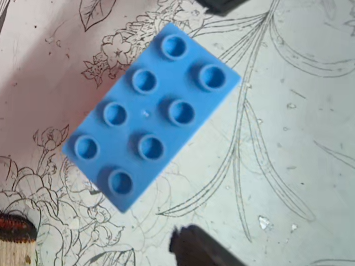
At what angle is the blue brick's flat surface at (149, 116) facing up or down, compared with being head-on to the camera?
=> 3 degrees up
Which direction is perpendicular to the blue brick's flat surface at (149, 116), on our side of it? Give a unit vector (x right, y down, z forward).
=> x=0.18, y=-0.02, z=-0.98
